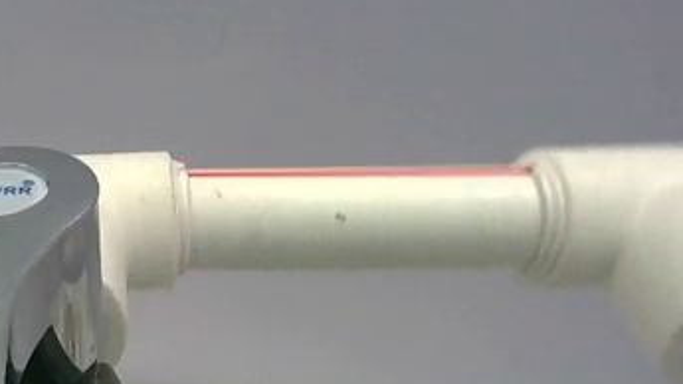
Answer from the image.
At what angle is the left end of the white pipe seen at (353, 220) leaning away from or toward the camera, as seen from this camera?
Toward the camera by 18°.
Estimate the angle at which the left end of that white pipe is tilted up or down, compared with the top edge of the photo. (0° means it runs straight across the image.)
Down by 1°.
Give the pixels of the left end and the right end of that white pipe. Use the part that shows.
(188, 224) and (541, 215)
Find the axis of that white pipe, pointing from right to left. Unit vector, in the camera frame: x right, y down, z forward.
x=-0.96, y=0.01, z=-0.28
